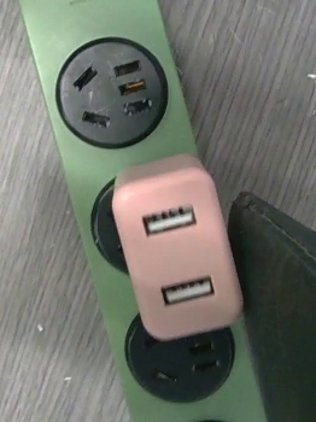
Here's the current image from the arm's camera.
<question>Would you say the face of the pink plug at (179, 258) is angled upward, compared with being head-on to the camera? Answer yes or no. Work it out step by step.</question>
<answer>Normal (right, down, forward): (0.02, 0.20, -0.98)
Result: no</answer>
